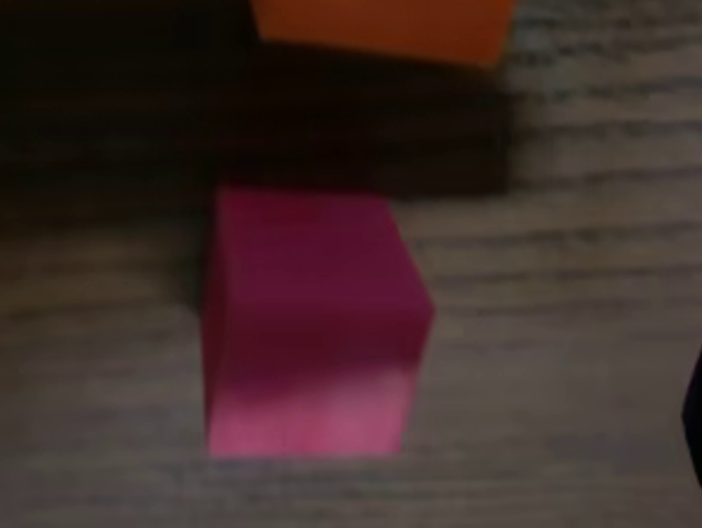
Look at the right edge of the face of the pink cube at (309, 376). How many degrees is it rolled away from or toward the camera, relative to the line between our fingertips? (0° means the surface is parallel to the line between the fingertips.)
away from the camera by 12 degrees
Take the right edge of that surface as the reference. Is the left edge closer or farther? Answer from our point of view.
closer
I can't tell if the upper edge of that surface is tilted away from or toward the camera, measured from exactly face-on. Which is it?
toward the camera
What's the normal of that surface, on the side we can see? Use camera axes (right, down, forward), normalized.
x=0.19, y=0.58, z=-0.79
